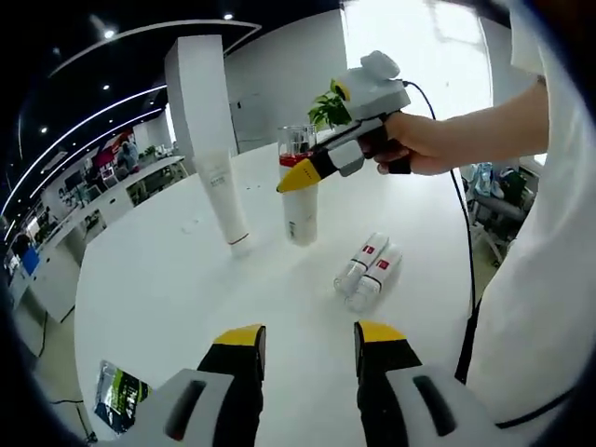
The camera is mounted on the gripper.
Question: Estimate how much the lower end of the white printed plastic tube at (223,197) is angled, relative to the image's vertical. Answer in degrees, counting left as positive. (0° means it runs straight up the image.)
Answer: -18

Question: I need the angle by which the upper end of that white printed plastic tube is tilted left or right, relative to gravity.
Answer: 0 degrees.

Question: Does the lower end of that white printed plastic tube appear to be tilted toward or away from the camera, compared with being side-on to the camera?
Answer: Away.

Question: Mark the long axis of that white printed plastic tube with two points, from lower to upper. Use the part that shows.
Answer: (239,242) and (210,152)

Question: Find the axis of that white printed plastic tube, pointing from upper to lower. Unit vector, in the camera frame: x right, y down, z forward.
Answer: x=0.15, y=0.85, z=0.50

